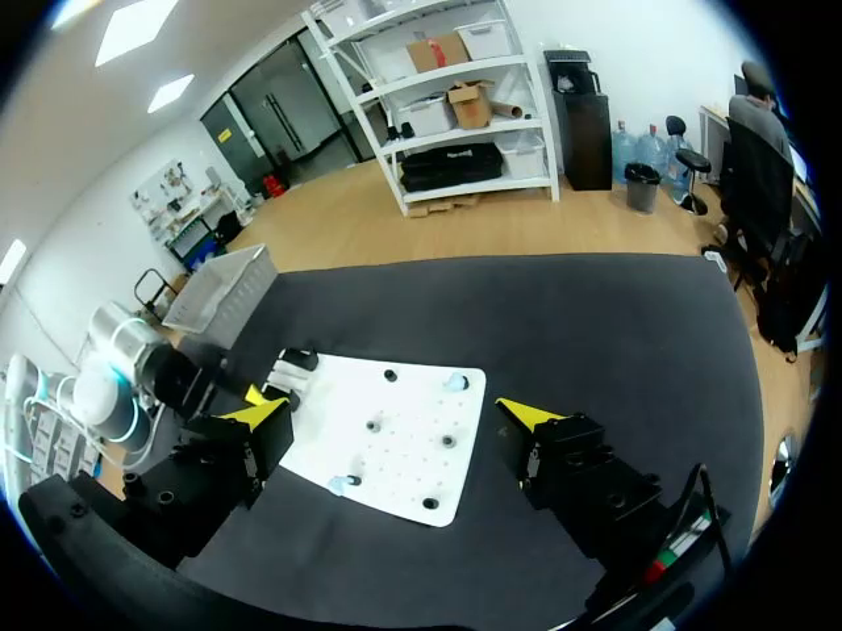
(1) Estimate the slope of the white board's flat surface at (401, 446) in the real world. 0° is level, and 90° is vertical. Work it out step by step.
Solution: Normal (right, down, forward): x=-0.31, y=-0.61, z=-0.73
Up: x=-0.30, y=-0.62, z=-0.73
Result: 1 degree
